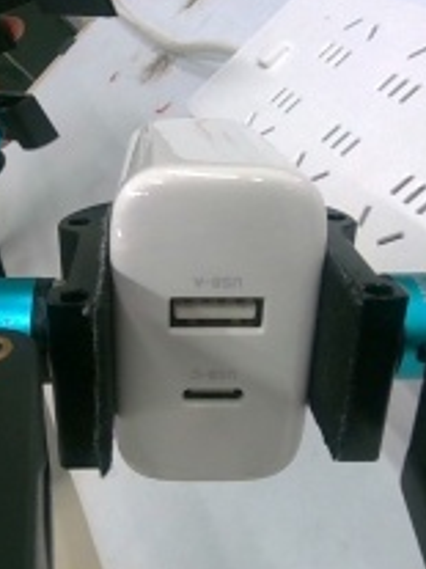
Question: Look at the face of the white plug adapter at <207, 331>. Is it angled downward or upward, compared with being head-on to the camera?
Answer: down

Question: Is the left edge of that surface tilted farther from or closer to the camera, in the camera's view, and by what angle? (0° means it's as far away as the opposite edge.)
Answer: closer by 1 degree

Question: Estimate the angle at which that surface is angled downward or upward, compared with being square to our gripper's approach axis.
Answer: down by 1 degree

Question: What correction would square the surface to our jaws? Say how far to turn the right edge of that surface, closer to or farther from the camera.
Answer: turn it farther from the camera by 4 degrees

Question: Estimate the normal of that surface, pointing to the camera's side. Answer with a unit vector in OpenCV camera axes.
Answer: (0.03, 0.32, -0.95)

